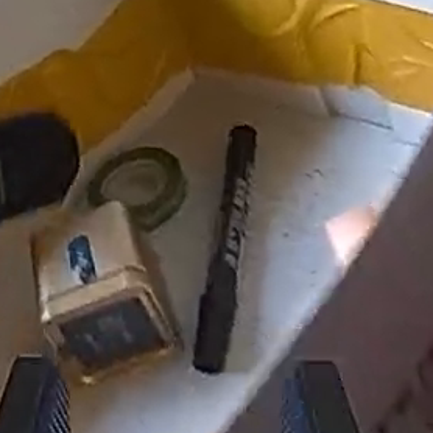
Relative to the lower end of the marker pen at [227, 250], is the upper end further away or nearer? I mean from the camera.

further away

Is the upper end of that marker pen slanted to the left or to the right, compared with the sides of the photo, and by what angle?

to the right by 9 degrees

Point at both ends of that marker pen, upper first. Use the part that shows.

[246, 125] and [207, 374]

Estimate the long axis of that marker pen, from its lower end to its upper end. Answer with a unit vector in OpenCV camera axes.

(0.12, -0.74, 0.66)

